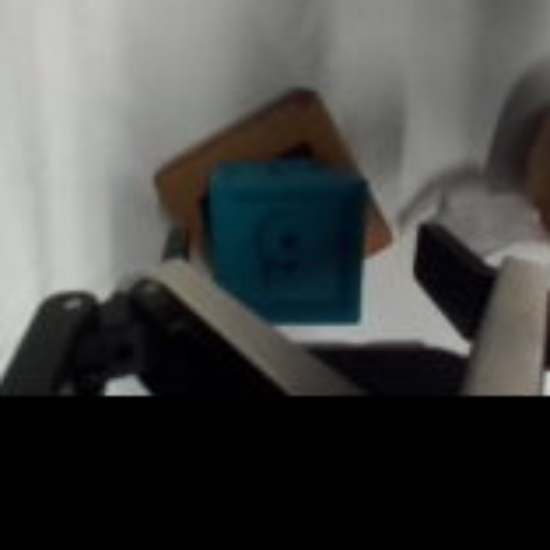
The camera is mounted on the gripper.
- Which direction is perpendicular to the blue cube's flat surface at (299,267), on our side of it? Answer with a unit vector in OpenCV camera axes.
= x=0.06, y=0.40, z=-0.92
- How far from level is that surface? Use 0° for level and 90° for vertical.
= 3 deg.
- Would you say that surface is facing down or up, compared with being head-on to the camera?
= Down.
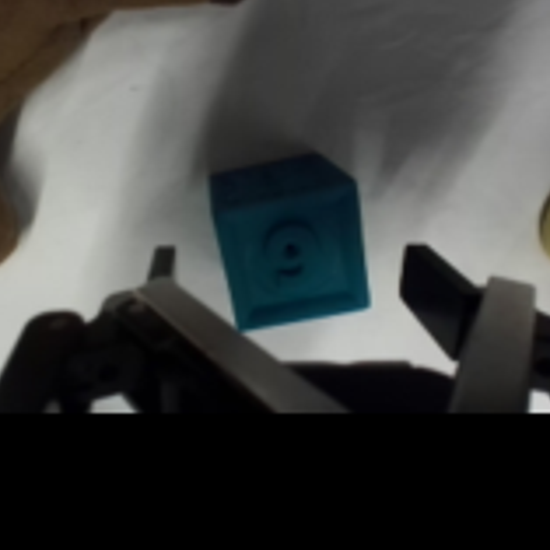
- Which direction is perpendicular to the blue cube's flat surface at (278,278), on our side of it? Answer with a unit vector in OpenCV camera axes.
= x=0.13, y=0.47, z=-0.87
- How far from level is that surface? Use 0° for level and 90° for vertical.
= 3 deg.
